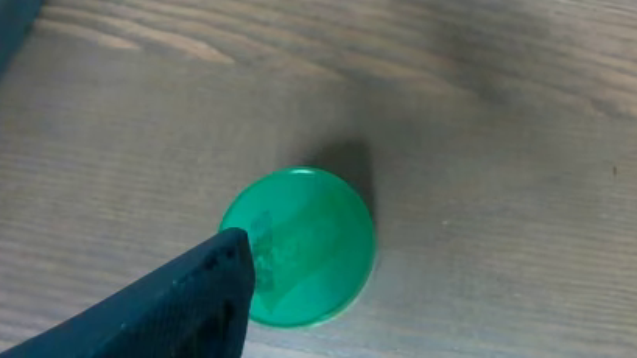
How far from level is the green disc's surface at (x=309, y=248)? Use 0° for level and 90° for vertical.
7°
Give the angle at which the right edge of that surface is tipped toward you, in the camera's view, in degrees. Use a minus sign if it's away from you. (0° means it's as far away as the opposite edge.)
0
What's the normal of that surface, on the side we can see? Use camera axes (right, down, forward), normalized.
(0.01, -0.22, -0.97)
